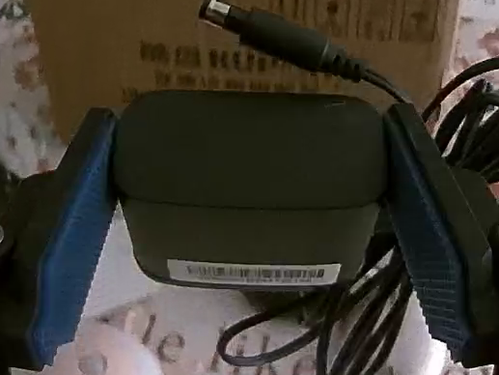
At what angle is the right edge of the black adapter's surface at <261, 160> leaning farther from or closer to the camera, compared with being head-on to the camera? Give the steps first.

Normal (right, down, forward): (0.01, -0.37, -0.93)
Result: 2° farther

